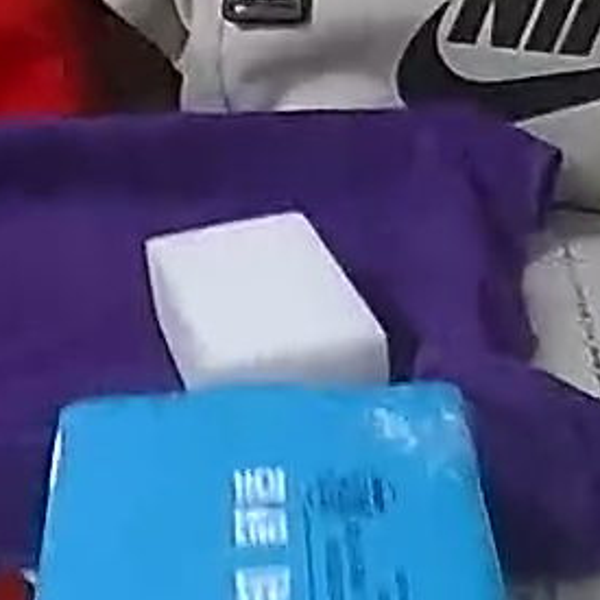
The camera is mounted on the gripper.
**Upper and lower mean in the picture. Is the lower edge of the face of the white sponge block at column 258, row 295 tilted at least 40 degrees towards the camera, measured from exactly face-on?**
Yep

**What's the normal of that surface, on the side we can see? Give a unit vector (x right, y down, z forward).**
x=-0.05, y=-0.87, z=-0.50

